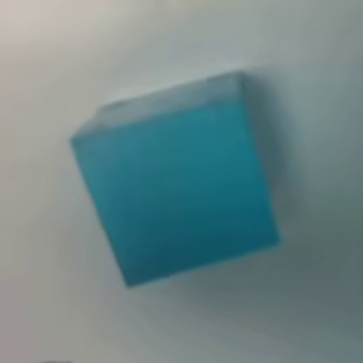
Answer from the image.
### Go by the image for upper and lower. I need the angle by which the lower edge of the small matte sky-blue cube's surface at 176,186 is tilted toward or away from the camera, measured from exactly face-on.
Away by 16 deg.

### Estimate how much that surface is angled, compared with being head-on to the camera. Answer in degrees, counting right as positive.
-3

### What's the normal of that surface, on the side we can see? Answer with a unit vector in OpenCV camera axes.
(-0.05, 0.27, -0.96)

